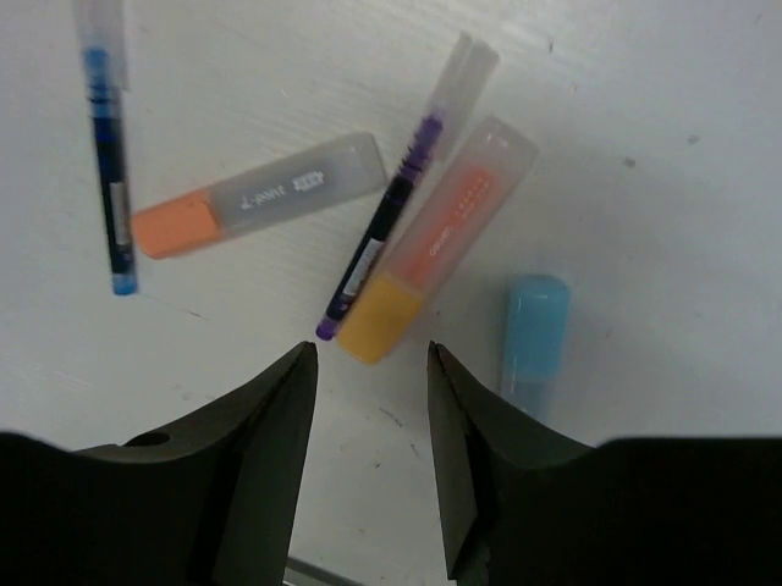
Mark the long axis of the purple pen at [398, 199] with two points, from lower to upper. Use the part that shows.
[321, 338] and [485, 43]
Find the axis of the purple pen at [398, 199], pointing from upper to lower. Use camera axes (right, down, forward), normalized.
x=-0.47, y=0.79, z=0.39
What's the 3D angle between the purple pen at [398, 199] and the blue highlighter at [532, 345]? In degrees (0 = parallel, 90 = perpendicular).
28°
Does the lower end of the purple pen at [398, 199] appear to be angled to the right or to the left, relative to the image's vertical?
Left
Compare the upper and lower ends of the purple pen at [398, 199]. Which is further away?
Lower
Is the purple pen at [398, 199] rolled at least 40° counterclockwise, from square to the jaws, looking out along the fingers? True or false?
False
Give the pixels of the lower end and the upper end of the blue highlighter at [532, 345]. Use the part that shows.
[521, 416] and [544, 275]
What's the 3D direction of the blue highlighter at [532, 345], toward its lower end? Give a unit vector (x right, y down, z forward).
x=-0.01, y=0.90, z=0.43
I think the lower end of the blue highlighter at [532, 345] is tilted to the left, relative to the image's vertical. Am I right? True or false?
True
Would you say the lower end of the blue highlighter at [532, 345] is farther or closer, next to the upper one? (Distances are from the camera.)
Farther
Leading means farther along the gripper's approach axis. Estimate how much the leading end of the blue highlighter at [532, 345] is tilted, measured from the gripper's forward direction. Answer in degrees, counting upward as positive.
66
